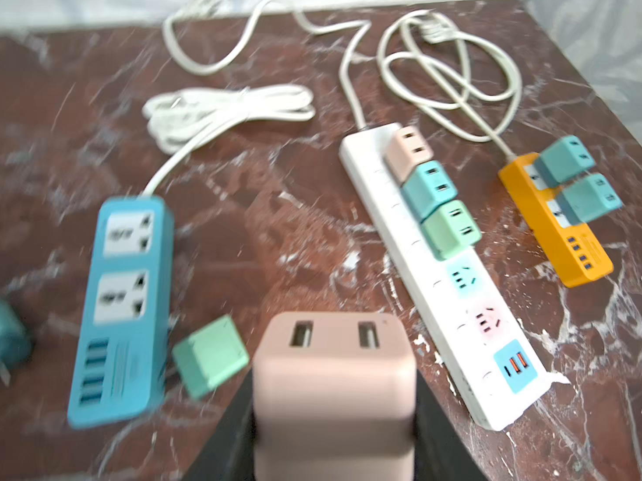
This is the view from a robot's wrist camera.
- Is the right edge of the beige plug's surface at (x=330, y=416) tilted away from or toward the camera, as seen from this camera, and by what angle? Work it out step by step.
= Normal (right, down, forward): (-0.06, 0.24, -0.97)
Result: 1° toward the camera
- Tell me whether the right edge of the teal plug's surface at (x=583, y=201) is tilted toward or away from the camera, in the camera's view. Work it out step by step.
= Normal (right, down, forward): (-0.93, 0.26, -0.25)
Result: Toward the camera
